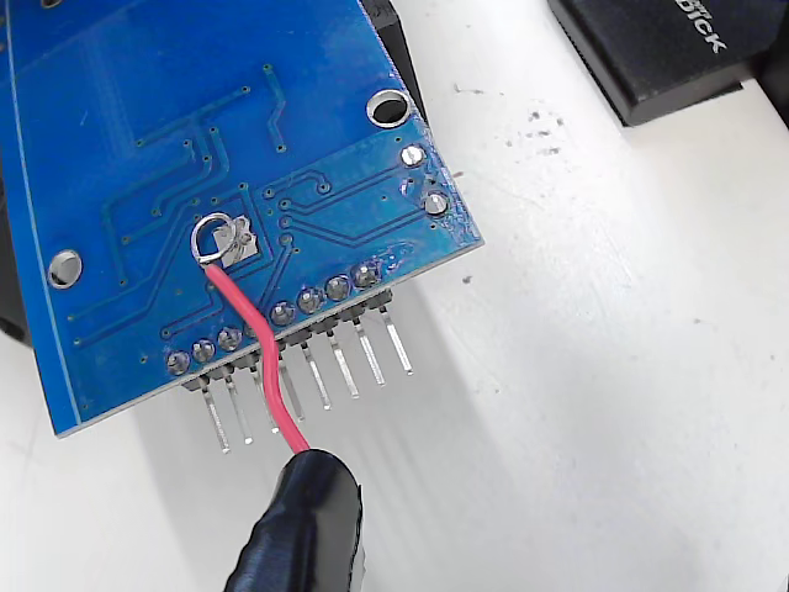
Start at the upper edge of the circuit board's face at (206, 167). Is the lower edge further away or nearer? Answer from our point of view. nearer
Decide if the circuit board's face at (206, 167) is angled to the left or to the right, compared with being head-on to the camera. left
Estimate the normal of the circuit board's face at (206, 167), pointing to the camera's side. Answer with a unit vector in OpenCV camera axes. (-0.22, -0.29, -0.93)
